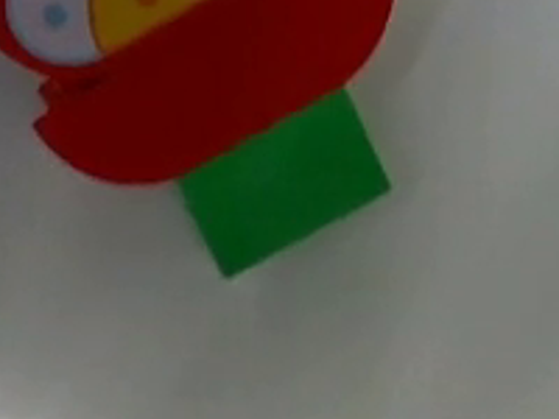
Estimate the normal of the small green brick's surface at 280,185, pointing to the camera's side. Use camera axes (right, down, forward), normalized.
x=0.18, y=0.09, z=-0.98
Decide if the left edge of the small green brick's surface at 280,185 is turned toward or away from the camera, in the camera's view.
Toward.
